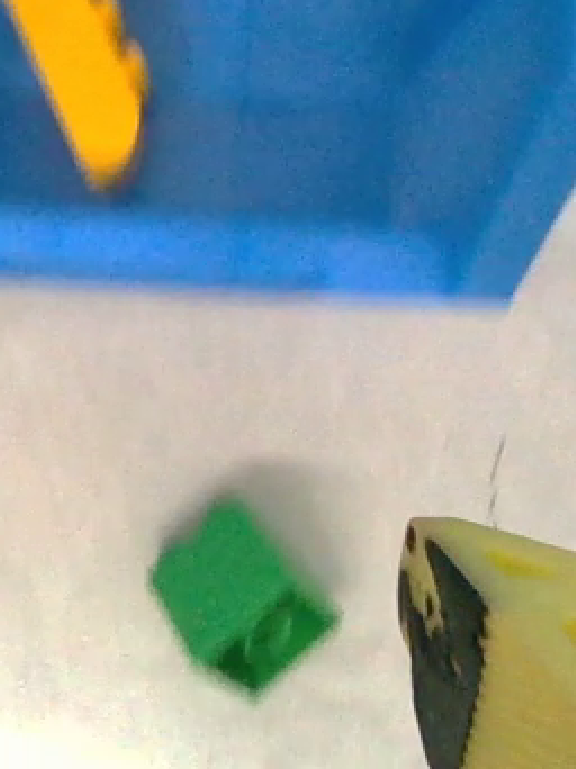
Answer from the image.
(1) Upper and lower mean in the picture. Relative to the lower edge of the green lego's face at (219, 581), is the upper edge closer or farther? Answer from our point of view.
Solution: farther
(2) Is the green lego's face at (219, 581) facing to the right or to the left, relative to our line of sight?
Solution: left
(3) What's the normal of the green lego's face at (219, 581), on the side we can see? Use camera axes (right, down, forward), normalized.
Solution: x=-0.42, y=-0.49, z=-0.76
